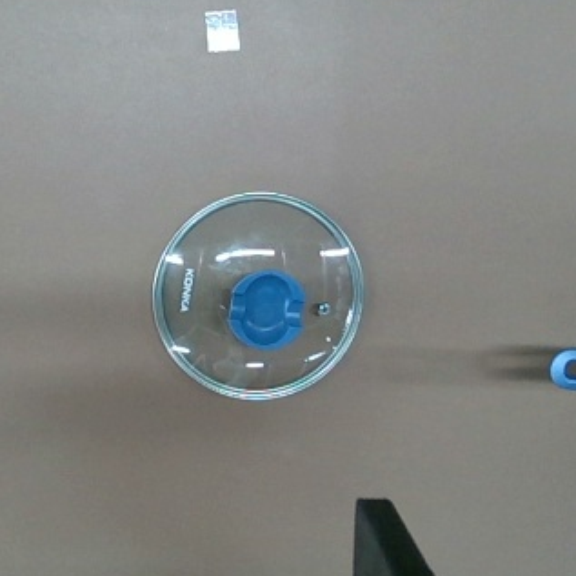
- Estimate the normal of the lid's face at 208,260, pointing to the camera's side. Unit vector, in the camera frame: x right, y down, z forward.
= [0.15, 0.20, -0.97]
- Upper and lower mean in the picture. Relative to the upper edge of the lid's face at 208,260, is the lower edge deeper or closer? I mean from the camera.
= Deeper
